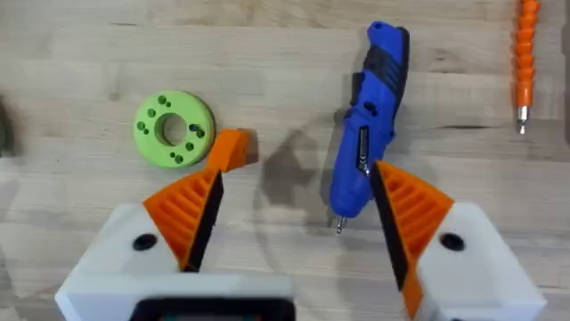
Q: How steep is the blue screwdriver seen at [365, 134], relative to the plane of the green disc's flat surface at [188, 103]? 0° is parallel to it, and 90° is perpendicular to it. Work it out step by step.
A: Ends: lower [335, 234]; upper [398, 25]
Axis, upper to lower (right, down, forward): x=-0.29, y=0.96, z=0.03
Other normal: x=-0.09, y=0.06, z=-0.99
Result: 3°
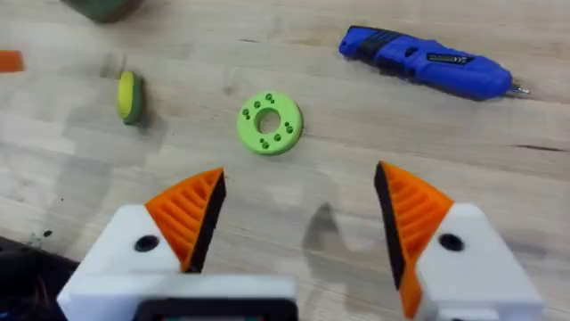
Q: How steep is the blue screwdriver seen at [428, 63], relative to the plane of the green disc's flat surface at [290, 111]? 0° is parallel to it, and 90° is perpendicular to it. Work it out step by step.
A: Ends: right [528, 94]; left [342, 37]
Axis, left to right (right, down, forward): x=0.85, y=0.40, z=-0.33
Other normal: x=-0.24, y=-0.19, z=-0.95
Result: 2°
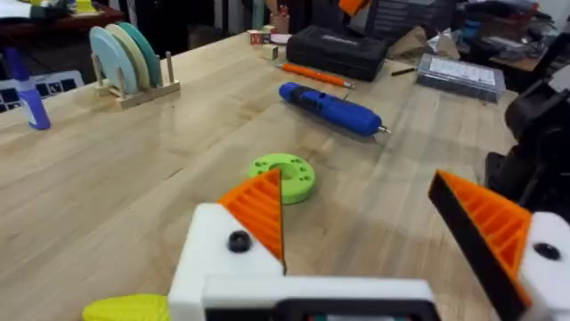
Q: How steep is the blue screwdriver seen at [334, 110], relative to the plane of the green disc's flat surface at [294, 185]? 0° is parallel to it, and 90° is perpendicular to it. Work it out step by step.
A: Ends: left [279, 88]; right [390, 133]
Axis, right to left (right, down, forward): x=-0.77, y=-0.42, z=0.49
Other normal: x=0.11, y=-0.80, z=-0.60
Result: 3°
